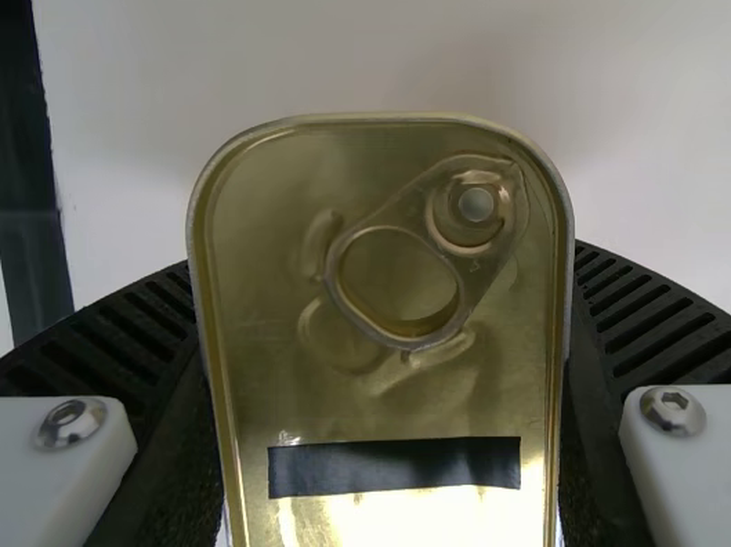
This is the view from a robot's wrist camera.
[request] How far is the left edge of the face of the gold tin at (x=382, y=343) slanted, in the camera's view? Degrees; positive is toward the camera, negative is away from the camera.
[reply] -4
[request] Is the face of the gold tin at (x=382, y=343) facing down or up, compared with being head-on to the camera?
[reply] Down.
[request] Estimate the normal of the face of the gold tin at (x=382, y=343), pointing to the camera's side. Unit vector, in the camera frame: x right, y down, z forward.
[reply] (-0.10, 0.26, -0.96)
